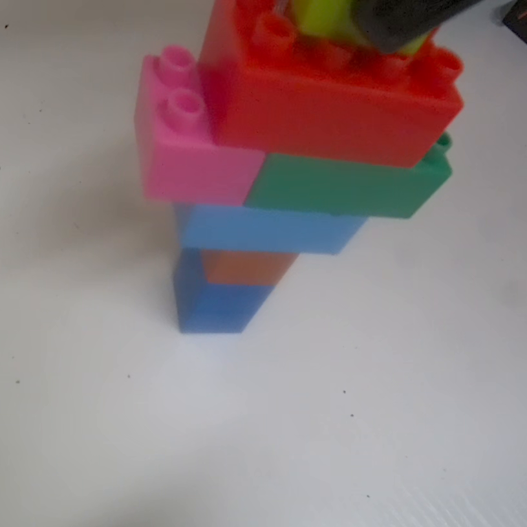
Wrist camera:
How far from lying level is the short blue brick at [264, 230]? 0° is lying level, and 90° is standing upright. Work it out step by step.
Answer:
Ends: left [173, 224]; right [363, 237]
Axis, right to left (right, down, forward): [-0.87, -0.06, -0.49]
Up: [0.39, -0.58, -0.72]
Result: 2 degrees
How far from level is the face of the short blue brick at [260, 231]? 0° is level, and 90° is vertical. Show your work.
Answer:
Normal (right, down, forward): [0.24, 0.81, -0.53]
Up: [0.39, -0.58, -0.72]
Result: 90 degrees
